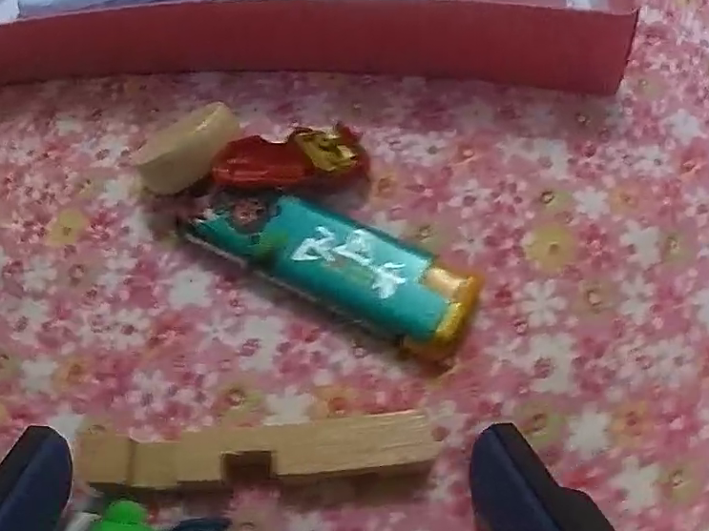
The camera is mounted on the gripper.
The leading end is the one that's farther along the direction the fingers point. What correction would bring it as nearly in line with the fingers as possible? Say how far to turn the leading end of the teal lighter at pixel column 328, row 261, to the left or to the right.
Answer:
turn it 59° right
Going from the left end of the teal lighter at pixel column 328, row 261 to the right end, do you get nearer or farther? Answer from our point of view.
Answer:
nearer
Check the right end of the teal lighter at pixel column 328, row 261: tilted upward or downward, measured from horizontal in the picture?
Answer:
down
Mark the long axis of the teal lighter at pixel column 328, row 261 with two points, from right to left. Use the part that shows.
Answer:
column 467, row 324 and column 188, row 199
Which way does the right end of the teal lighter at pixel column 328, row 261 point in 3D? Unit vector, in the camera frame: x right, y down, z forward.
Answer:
(0.88, 0.39, -0.29)
